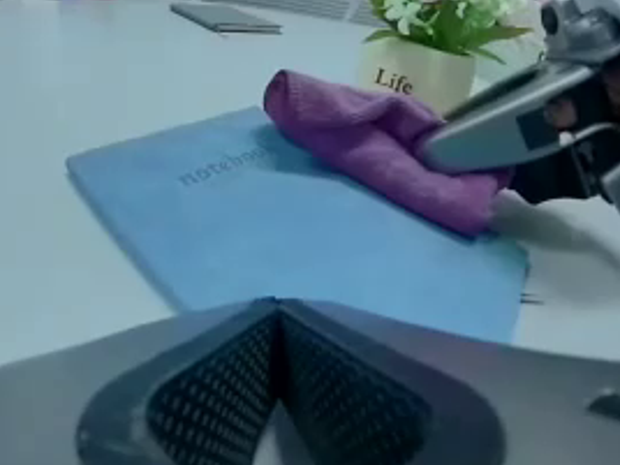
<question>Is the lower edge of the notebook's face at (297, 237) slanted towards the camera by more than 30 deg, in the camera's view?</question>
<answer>yes</answer>
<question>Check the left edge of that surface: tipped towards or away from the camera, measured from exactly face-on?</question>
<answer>towards the camera</answer>
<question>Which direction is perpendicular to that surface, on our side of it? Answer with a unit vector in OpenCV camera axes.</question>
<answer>x=0.23, y=-0.72, z=-0.66</answer>
